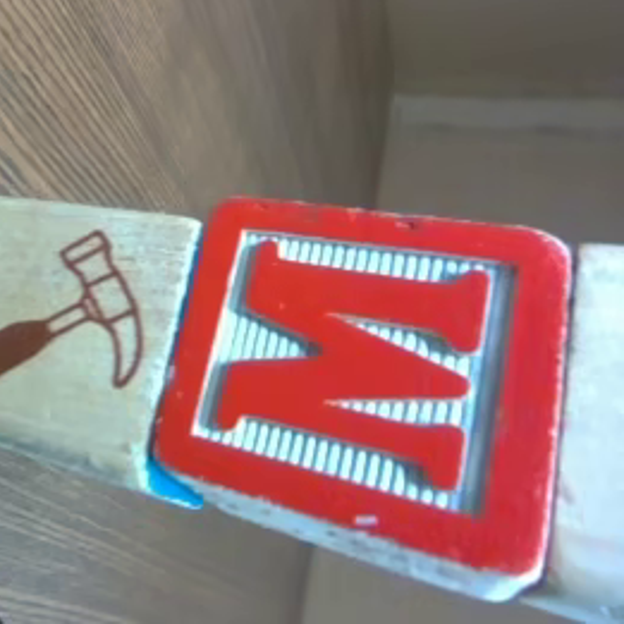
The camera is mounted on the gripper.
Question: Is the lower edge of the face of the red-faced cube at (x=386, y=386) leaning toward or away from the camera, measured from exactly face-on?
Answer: Toward the camera.

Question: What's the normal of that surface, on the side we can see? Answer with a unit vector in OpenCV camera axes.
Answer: (-0.08, -0.34, -0.94)

